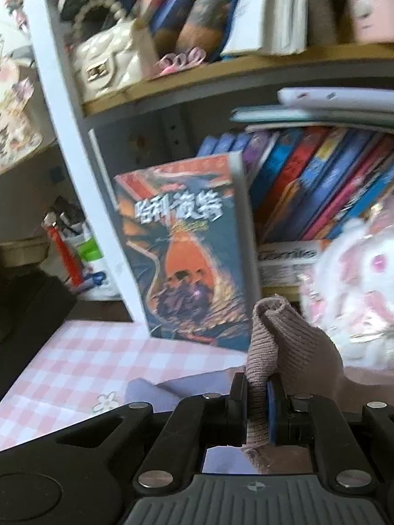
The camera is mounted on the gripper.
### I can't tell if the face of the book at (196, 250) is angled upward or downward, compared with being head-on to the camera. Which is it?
Down

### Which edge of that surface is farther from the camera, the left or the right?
Left

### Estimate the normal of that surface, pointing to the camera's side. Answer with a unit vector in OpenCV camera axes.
x=-0.55, y=0.32, z=-0.77

